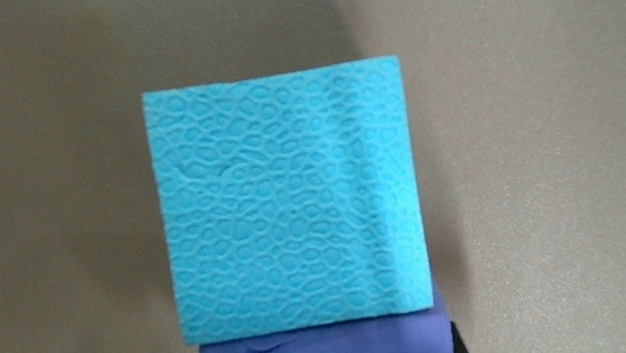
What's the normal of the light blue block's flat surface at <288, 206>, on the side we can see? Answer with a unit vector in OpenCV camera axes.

(-0.15, 0.08, -0.99)

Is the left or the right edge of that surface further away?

Left

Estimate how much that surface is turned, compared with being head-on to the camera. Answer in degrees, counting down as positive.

8

